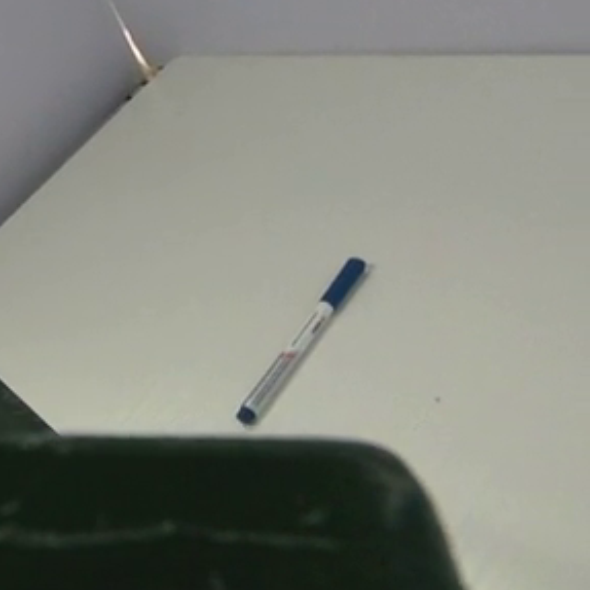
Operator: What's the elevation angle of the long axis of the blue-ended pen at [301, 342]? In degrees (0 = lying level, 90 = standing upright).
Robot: 1 degree
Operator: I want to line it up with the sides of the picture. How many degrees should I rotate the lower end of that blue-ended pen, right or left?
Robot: turn it 36 degrees right
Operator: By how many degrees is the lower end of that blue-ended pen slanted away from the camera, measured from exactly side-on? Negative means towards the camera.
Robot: -28
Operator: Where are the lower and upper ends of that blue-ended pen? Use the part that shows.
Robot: [242, 423] and [361, 259]
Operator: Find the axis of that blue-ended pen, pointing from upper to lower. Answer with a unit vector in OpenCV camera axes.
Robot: (-0.50, 0.71, -0.49)
